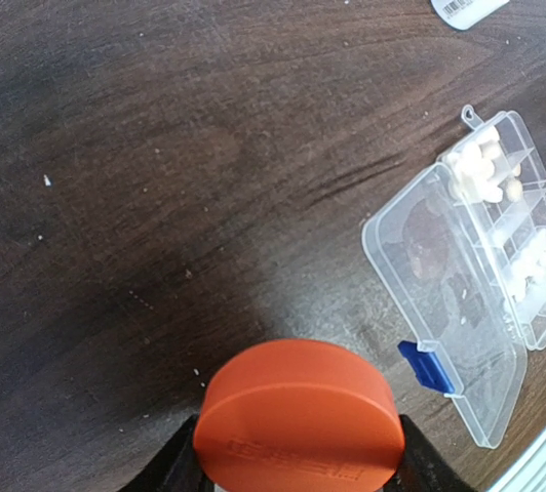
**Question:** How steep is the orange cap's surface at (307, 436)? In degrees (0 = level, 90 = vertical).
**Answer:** 24°

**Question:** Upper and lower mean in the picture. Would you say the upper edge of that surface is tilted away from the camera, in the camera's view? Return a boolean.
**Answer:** false

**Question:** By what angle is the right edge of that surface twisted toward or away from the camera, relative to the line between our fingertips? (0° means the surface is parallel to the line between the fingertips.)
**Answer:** 0°

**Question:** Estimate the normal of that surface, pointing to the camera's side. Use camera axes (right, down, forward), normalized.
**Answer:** [-0.08, 0.26, -0.96]

